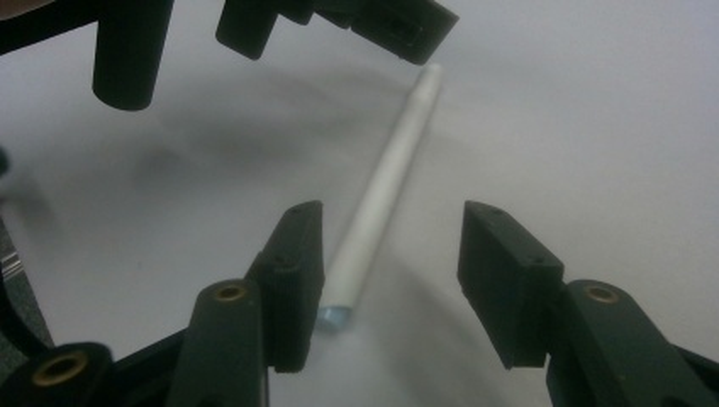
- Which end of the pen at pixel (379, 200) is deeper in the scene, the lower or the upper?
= Upper
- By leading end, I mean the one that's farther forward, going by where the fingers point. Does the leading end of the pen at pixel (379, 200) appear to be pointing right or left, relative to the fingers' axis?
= Right
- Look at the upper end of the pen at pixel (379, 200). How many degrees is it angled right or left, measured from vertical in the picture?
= Right by 23°
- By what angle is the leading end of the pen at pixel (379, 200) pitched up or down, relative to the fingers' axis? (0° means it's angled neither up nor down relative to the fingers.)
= Up by 35°
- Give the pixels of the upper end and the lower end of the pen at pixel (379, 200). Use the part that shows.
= (436, 64) and (323, 332)
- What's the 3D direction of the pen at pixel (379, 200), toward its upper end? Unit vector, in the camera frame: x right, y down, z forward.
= [0.35, -0.75, 0.56]
